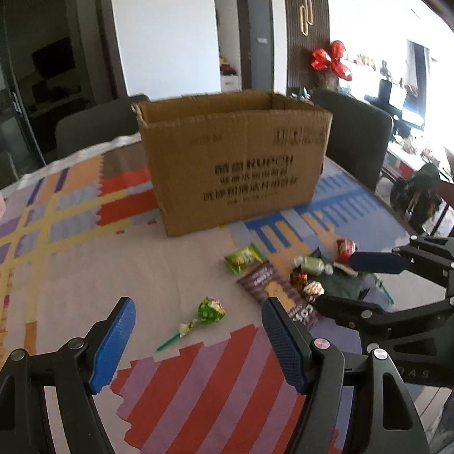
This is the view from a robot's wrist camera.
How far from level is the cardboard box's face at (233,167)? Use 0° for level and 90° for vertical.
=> 89 degrees.
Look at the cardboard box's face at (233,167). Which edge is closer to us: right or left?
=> Left.
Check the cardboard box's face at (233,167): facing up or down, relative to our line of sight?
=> Down.
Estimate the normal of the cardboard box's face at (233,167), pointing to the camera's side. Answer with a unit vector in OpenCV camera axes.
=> (0.34, 0.67, -0.66)
